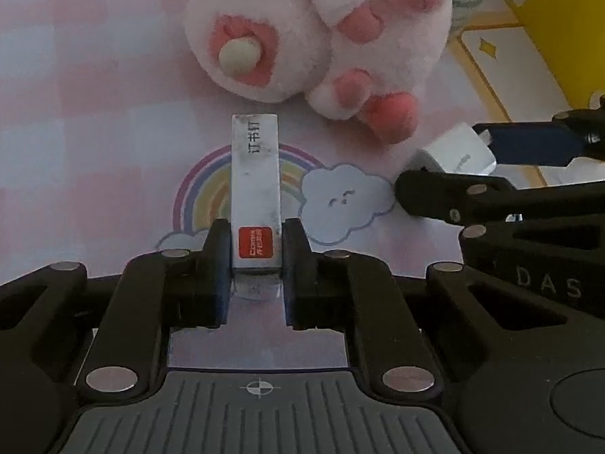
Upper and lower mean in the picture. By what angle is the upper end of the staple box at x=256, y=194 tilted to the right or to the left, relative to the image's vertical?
0 deg
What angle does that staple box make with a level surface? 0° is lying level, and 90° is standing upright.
1 deg
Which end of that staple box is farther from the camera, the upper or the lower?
upper
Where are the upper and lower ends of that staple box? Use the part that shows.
x=256, y=114 and x=256, y=274
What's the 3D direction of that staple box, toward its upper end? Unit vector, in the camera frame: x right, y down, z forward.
x=-0.04, y=-0.92, z=0.39
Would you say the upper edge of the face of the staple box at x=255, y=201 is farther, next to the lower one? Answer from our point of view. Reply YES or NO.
YES
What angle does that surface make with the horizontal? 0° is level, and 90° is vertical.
14 deg
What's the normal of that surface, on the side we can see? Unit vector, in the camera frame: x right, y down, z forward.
x=0.05, y=-0.39, z=-0.92
